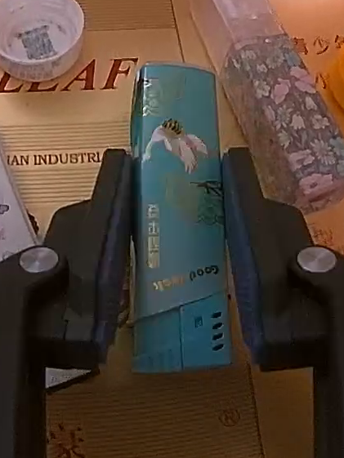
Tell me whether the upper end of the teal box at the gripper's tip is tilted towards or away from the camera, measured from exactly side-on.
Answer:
Away
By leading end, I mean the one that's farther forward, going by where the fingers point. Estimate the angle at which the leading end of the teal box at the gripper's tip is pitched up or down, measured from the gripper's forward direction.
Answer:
40 degrees up
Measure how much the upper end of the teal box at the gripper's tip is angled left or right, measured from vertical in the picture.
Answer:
1 degree left
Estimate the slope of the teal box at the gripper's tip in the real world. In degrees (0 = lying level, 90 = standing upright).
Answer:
4 degrees
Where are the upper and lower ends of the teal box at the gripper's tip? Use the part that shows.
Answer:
(177, 62) and (184, 373)
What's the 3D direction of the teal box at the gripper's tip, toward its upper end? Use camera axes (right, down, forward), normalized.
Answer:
[-0.01, -0.97, 0.22]
